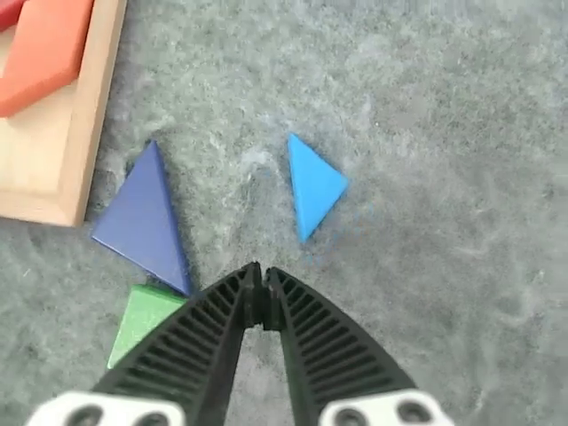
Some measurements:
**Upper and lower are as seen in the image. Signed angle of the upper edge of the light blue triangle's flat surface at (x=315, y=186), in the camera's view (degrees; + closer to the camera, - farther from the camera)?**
-8

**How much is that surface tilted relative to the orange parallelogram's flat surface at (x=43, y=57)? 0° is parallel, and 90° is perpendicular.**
2 degrees

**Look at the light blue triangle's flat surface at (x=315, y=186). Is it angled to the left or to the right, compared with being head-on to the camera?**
Right

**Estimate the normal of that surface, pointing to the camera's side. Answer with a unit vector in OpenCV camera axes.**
x=0.10, y=-0.07, z=-0.99

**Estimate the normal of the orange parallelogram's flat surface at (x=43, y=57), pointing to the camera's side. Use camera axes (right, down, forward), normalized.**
x=0.12, y=-0.03, z=-0.99

